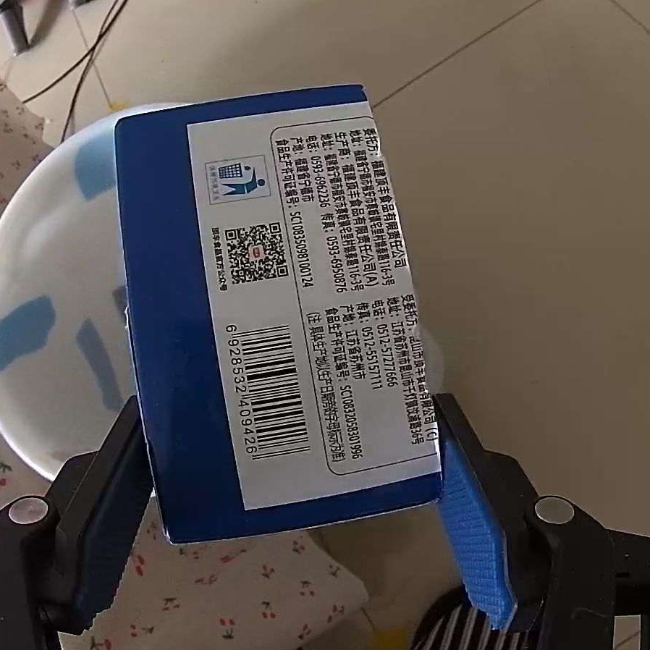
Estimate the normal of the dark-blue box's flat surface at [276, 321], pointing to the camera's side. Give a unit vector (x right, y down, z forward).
x=0.11, y=-0.07, z=-0.99

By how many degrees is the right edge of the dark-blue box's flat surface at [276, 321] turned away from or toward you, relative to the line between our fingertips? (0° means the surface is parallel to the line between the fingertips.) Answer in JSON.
{"direction": "away", "degrees": 3}

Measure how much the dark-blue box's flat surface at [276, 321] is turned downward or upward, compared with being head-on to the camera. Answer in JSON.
{"direction": "up", "degrees": 4}

